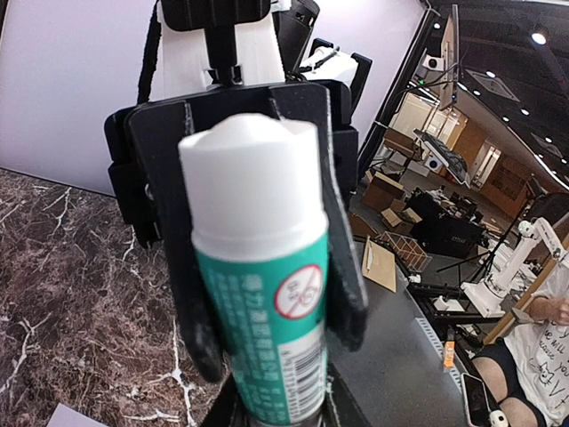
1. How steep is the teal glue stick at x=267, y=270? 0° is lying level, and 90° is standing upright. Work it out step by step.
Ends: upper x=245, y=114; lower x=292, y=426
Axis, lower to upper (right, down, forward): x=-0.10, y=-0.92, z=-0.38
Up: x=0.37, y=-0.82, z=-0.44
Result: 62 degrees.
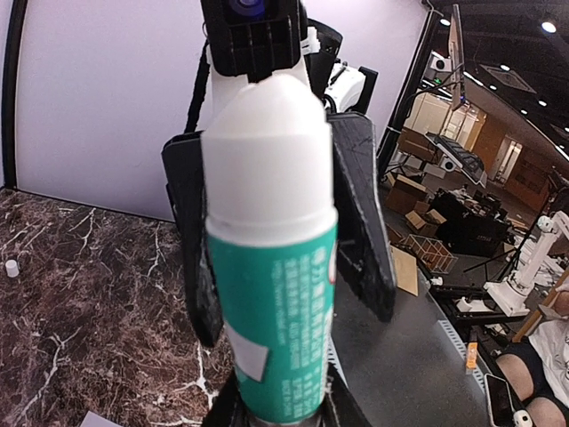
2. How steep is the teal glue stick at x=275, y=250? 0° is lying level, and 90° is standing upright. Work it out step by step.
Ends: upper x=270, y=75; lower x=280, y=426
Axis, lower to upper (right, down, forward): x=-0.02, y=-0.95, z=-0.30
Up: x=0.30, y=-0.85, z=-0.43
Result: 70 degrees.
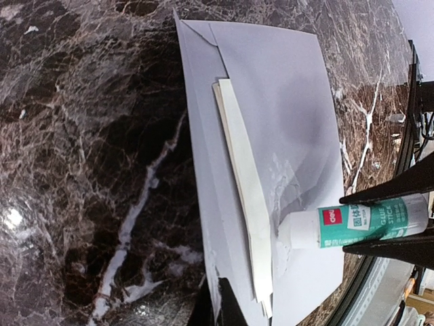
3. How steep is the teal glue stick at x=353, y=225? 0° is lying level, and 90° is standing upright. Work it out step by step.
Ends: right x=428, y=212; left x=278, y=232
Axis, left to right (right, down, forward): x=0.93, y=-0.12, z=-0.35
Up: x=0.51, y=0.04, z=-0.86
Result: 50 degrees.
